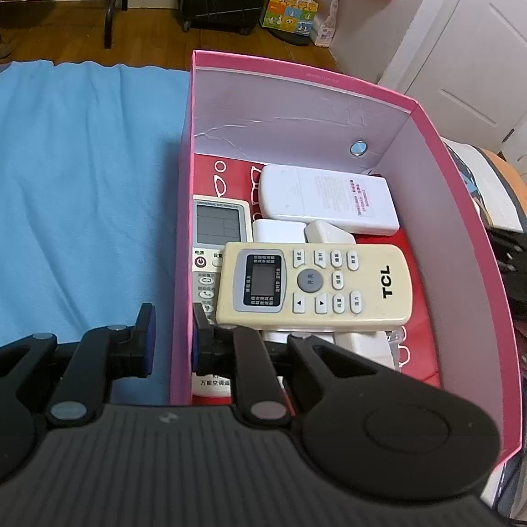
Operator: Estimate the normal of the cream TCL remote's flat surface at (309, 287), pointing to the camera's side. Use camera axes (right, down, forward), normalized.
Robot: x=0.02, y=-0.44, z=-0.90
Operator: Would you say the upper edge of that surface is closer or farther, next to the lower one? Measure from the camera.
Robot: Farther
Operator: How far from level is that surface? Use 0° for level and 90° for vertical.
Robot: 20°
